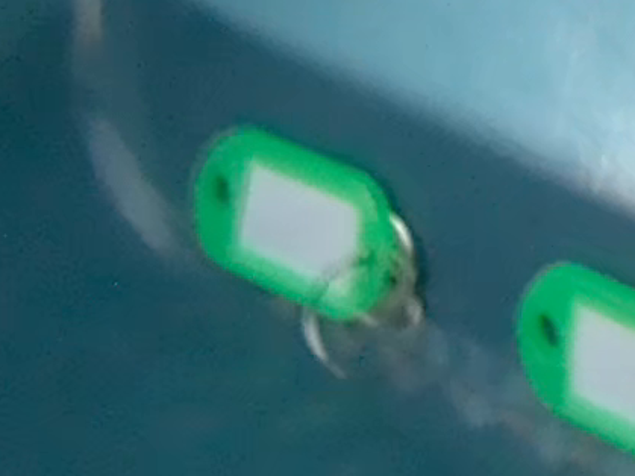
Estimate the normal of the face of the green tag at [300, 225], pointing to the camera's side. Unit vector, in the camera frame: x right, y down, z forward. x=-0.75, y=0.35, z=-0.56
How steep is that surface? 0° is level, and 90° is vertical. 4°.
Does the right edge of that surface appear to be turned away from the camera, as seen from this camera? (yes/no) No.
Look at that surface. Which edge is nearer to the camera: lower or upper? Upper.
